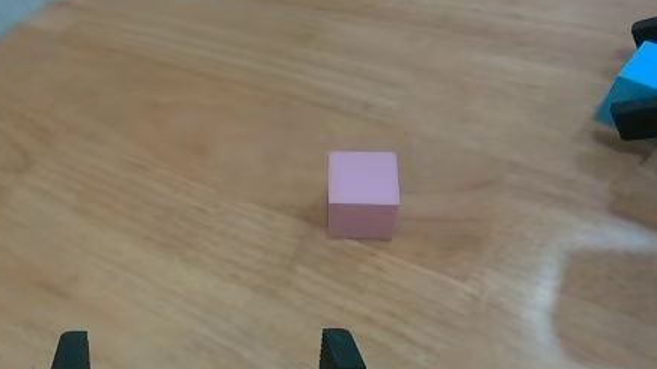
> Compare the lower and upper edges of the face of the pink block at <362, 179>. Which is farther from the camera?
Upper.
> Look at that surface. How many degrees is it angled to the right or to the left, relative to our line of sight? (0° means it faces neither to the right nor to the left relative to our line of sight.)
Right by 4 degrees.
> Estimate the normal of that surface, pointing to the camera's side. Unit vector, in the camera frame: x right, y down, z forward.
x=0.02, y=-0.60, z=-0.80
